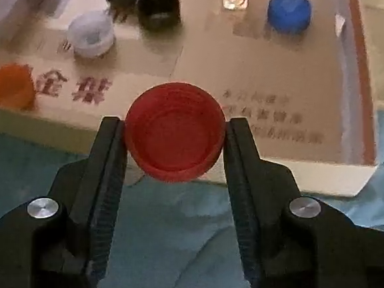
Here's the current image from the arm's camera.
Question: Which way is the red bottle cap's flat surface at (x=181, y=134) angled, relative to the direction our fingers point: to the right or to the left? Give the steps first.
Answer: Normal (right, down, forward): (-0.16, -0.21, -0.97)
Fingers: (-0.03, -0.52, 0.85)
Result: to the left

